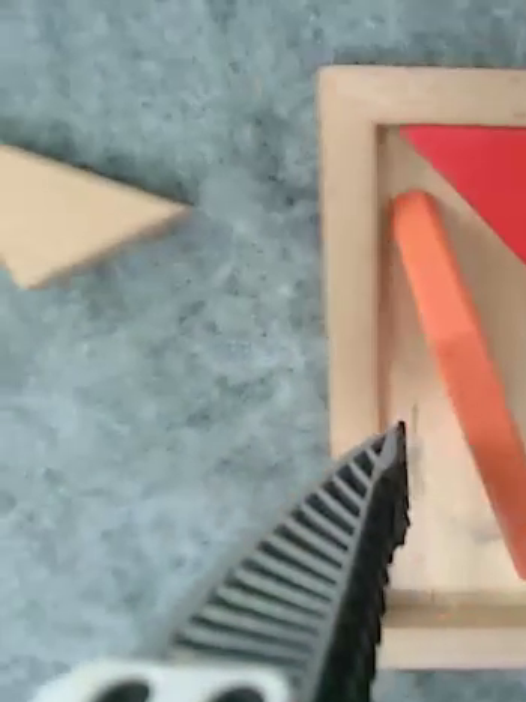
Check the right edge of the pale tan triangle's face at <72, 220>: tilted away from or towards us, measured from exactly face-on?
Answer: towards
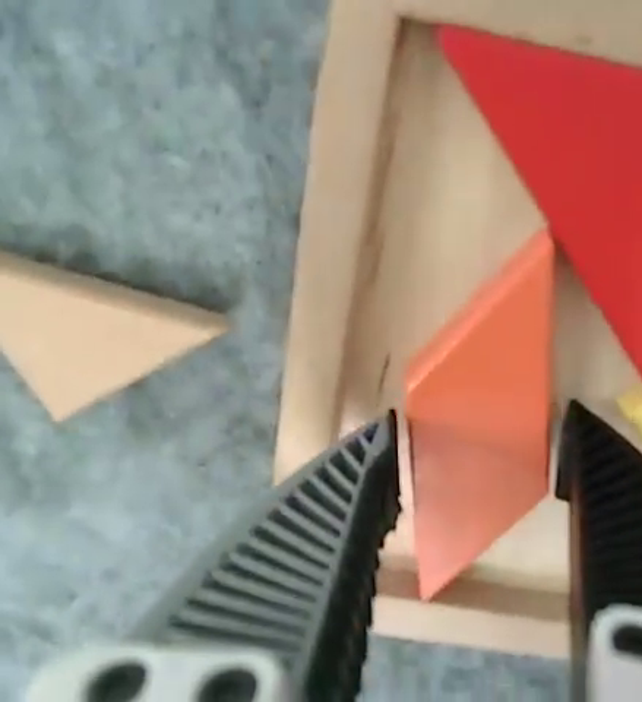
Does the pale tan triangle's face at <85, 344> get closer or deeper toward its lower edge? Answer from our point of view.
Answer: deeper
